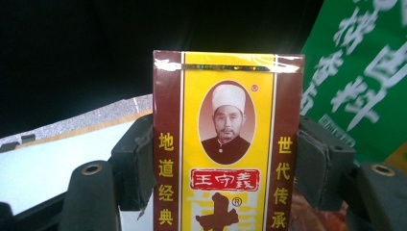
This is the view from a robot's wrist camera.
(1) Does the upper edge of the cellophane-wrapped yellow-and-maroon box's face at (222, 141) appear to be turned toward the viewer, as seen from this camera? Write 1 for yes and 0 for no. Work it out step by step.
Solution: Normal (right, down, forward): x=0.01, y=0.09, z=-1.00
Result: 1
